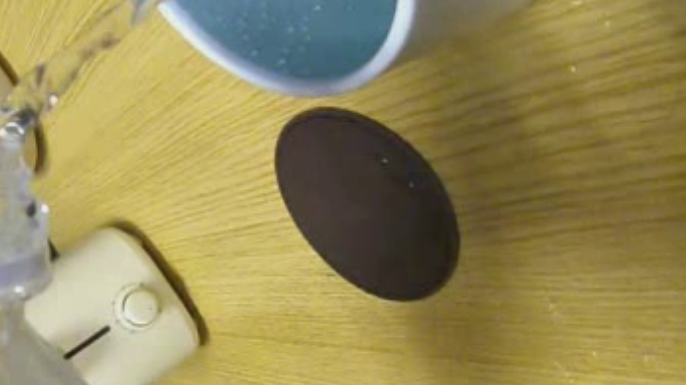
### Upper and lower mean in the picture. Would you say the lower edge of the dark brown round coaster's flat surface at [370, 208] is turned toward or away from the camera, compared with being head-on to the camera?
away

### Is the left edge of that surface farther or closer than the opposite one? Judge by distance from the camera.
farther

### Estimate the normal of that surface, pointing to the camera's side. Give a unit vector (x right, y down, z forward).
[-0.60, 0.44, -0.67]

